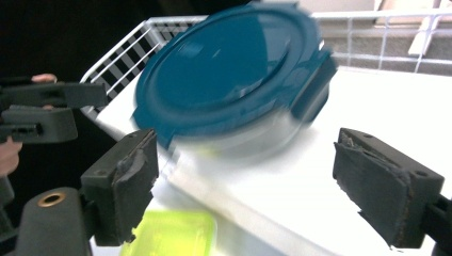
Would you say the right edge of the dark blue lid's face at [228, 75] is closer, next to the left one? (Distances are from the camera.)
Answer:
Yes
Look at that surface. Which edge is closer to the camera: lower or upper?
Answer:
Lower
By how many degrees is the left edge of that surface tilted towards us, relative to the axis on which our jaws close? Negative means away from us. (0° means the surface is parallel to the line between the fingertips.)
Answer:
-20
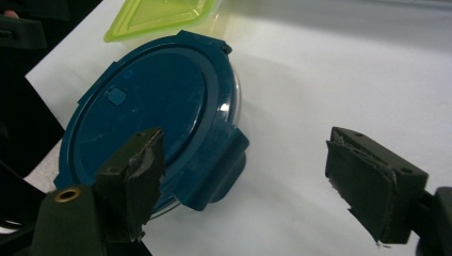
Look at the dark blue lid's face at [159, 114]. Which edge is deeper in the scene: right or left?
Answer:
Left
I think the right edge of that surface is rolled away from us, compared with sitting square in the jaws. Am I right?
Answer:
No
